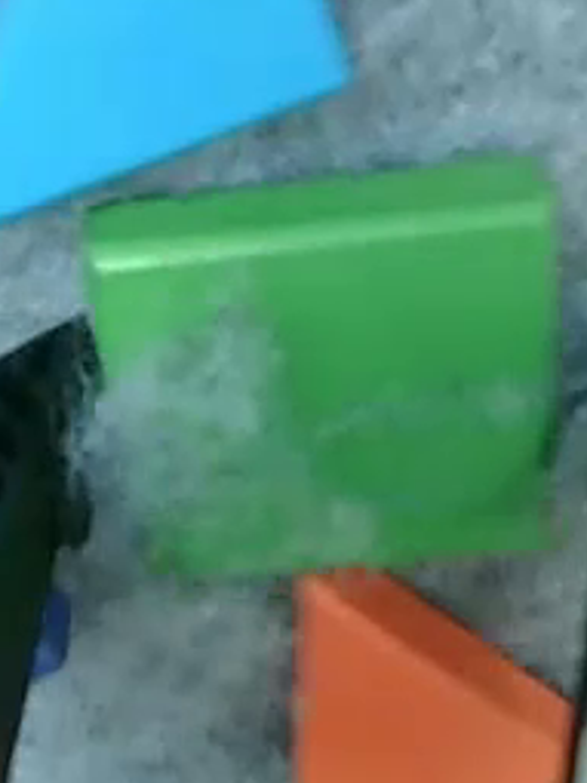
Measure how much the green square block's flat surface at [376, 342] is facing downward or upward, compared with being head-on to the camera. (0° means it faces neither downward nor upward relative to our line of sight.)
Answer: 32 degrees downward
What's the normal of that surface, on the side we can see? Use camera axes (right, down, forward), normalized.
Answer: x=0.06, y=0.55, z=-0.83
